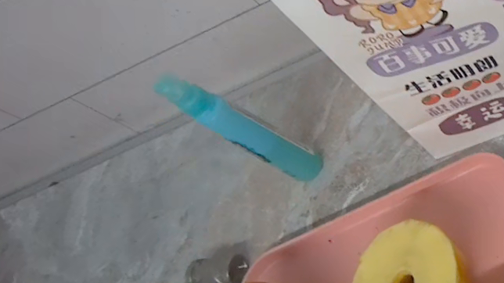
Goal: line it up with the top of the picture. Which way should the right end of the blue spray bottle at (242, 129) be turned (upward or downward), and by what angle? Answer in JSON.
{"turn": "up", "degrees": 31}
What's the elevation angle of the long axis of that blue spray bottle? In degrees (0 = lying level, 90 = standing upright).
86°
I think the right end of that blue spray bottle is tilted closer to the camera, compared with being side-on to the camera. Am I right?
no
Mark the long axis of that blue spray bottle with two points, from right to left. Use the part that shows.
(318, 174) and (158, 79)
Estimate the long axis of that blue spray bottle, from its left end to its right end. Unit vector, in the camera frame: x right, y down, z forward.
(0.67, 0.43, 0.60)
